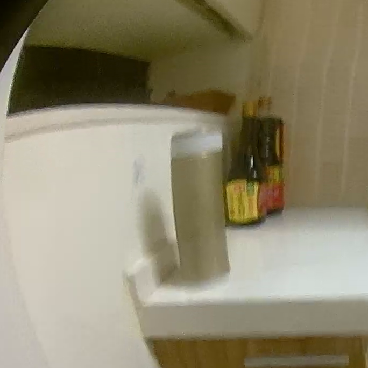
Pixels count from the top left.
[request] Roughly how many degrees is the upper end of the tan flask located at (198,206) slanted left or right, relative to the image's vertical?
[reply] 5° left.
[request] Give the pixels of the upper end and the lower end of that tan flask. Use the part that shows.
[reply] (196,130) and (208,281)
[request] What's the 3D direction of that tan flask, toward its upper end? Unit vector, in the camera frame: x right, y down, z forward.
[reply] [-0.13, -0.99, -0.05]
